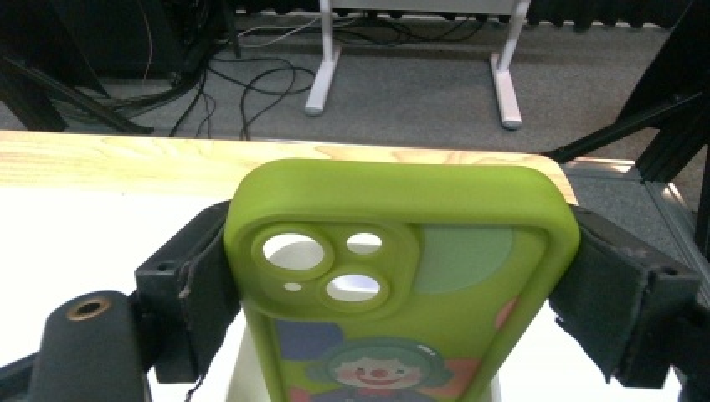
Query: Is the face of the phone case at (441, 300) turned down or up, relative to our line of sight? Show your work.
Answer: Normal (right, down, forward): x=0.02, y=0.60, z=-0.80
Result: Down.
